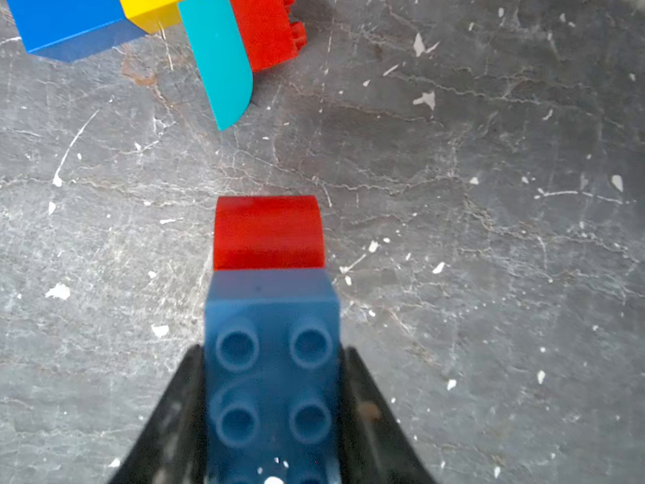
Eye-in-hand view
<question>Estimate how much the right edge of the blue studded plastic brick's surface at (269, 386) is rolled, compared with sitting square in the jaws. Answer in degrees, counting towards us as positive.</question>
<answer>0</answer>
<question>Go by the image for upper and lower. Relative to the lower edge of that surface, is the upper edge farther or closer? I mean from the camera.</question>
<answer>Closer</answer>
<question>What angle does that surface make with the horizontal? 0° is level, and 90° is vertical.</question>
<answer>11 degrees</answer>
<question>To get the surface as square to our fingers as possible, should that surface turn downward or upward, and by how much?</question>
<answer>Turn it 29 degrees down</answer>
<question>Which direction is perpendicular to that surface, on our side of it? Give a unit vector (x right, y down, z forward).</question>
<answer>x=0.10, y=0.18, z=-0.98</answer>
